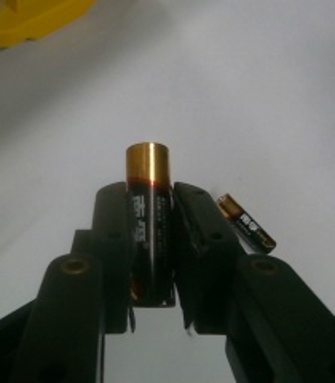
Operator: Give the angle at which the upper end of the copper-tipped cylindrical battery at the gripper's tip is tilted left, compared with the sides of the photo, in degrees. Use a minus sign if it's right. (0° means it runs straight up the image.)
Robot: 1
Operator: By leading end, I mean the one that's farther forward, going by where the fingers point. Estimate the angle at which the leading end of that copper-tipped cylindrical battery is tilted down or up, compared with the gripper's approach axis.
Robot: 64° up.
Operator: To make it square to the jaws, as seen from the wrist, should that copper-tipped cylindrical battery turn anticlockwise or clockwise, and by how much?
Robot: Turn it 1° clockwise.
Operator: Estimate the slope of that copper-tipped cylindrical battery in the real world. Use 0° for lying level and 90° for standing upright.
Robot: 11°.
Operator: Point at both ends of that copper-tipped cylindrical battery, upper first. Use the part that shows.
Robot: column 149, row 142 and column 153, row 305
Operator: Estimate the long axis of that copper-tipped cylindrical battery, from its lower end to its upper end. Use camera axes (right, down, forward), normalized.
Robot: x=-0.03, y=-0.99, z=0.13
